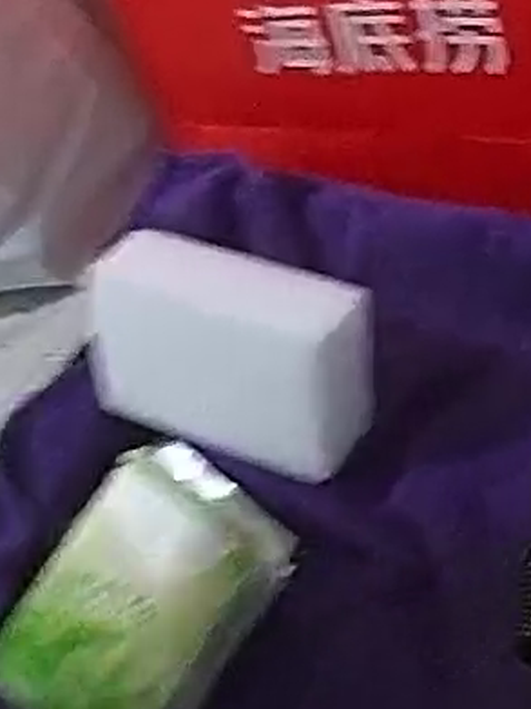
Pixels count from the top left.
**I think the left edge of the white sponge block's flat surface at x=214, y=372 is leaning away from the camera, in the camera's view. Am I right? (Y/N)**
Y

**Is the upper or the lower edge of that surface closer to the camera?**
The upper edge

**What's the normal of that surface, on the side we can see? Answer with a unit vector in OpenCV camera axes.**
(-0.54, 0.44, -0.72)

